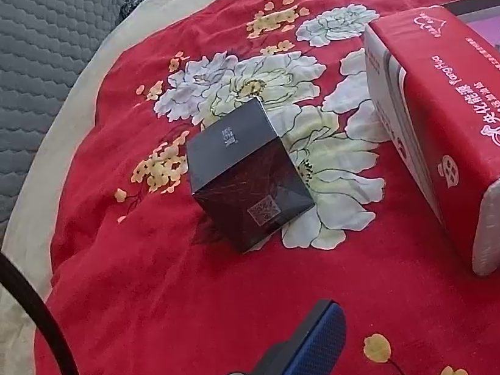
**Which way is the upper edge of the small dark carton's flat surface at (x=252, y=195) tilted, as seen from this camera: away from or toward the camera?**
toward

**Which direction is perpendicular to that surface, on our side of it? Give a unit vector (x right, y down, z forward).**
x=0.22, y=0.53, z=-0.82

